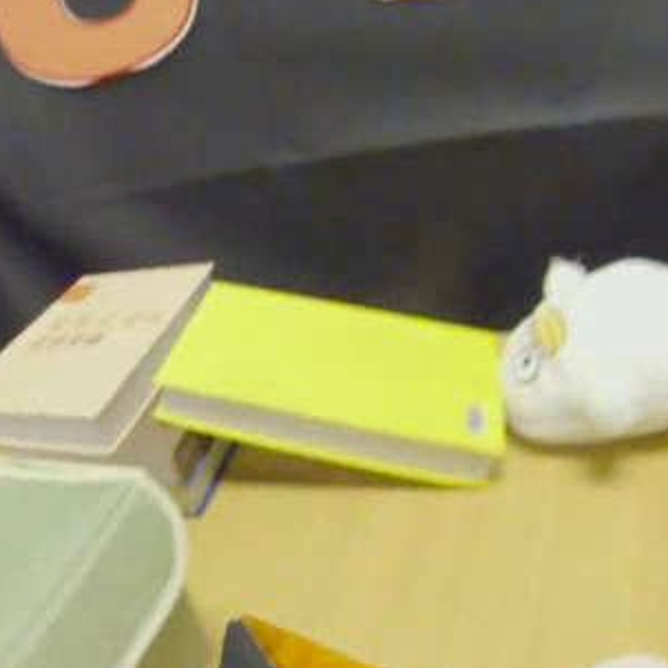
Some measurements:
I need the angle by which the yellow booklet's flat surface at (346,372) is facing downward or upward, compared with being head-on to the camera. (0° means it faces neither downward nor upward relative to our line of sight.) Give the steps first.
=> Normal (right, down, forward): (0.16, -0.79, -0.59)
Result: 50° up
